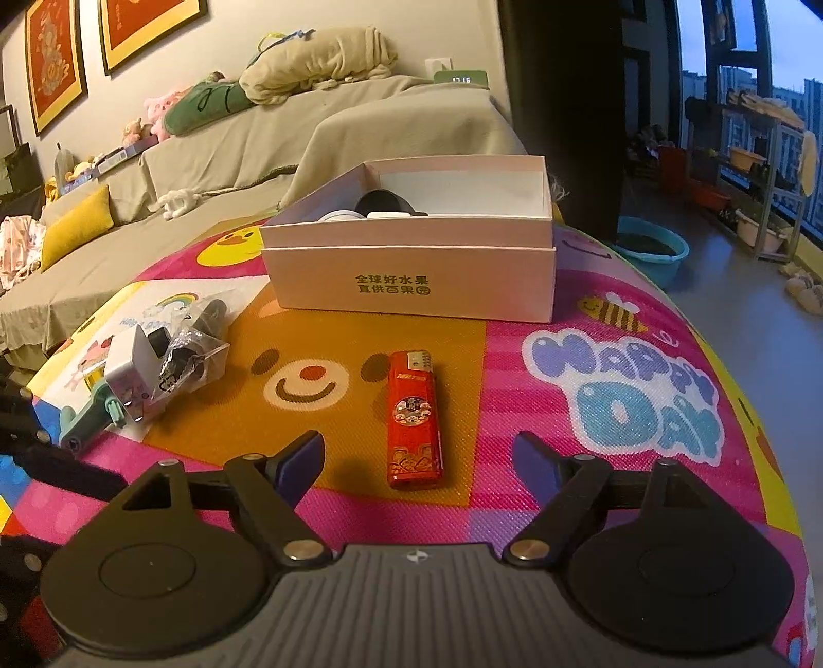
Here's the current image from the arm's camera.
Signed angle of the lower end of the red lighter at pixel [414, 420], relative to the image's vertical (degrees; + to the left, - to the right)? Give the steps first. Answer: Ends: lower [415, 489]; upper [412, 350]
Result: -1
